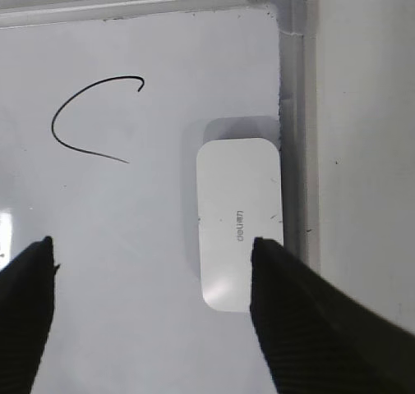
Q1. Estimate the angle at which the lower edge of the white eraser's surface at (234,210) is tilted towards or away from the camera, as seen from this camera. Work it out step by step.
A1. Normal (right, down, forward): (-0.11, 0.05, -0.99)
Result: 5 degrees away from the camera

